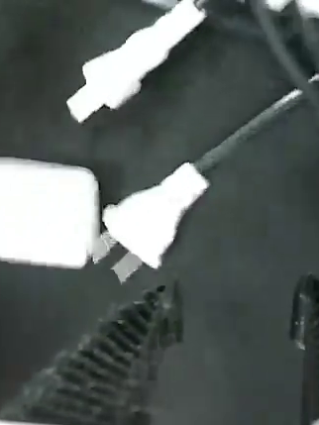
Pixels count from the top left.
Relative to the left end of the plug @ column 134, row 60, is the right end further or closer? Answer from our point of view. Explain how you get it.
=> Ends: right column 199, row 5; left column 71, row 114
Axis, left to right (right, down, forward): x=0.76, y=-0.57, z=-0.31
Result: Closer
